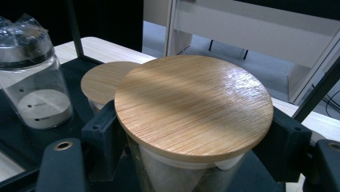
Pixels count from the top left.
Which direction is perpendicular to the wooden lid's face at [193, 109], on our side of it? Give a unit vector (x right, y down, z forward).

[0.02, -0.75, -0.66]

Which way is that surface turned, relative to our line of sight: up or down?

up

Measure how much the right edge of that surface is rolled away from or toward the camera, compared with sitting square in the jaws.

1° away from the camera

